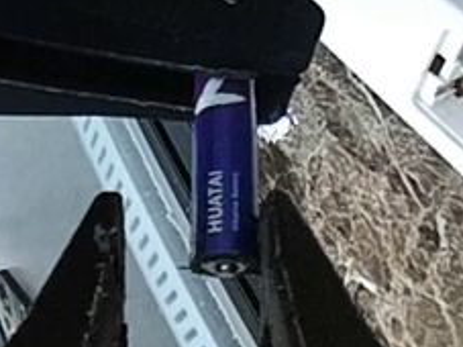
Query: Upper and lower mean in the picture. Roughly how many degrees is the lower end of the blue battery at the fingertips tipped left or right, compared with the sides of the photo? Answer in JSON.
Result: {"direction": "none", "degrees": 0}
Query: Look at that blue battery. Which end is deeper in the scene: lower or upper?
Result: Upper
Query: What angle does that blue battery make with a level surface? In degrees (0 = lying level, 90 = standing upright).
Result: 29°
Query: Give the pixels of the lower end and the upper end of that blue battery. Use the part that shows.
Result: (225, 276) and (224, 76)
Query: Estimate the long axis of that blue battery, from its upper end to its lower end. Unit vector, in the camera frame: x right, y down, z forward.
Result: [0.01, 0.87, -0.49]
